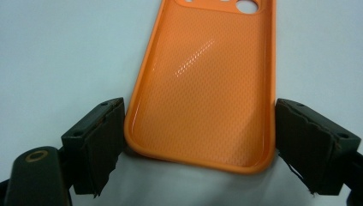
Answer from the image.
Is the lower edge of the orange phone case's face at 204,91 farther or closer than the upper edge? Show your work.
Normal (right, down, forward): (-0.02, -0.37, -0.93)
Result: closer

